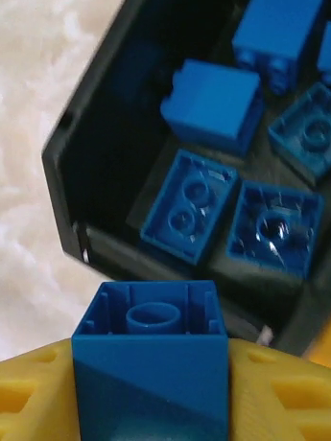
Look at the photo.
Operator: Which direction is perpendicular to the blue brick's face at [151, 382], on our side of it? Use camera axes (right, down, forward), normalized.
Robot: (-0.03, 0.14, -0.99)
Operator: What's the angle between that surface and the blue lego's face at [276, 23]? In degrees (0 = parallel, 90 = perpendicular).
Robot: 22°.
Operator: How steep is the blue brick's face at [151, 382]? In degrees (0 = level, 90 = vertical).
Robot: 24°.
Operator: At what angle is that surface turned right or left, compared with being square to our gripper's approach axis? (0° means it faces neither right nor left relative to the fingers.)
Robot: Left by 4°.
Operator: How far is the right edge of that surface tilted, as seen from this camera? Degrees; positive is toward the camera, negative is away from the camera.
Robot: 5
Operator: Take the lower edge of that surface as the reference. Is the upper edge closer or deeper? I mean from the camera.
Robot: Closer.
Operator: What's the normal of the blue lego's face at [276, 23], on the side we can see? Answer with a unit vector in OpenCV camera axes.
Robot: (-0.26, -0.16, -0.95)
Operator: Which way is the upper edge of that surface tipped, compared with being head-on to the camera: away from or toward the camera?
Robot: Away from the camera.
